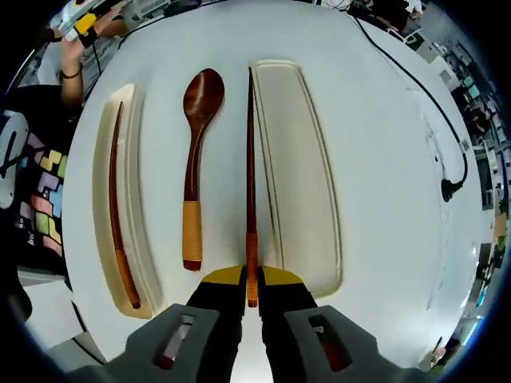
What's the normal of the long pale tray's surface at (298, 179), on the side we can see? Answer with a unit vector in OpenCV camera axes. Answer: (0.02, -0.16, -0.99)
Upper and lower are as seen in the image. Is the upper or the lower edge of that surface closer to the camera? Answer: Lower
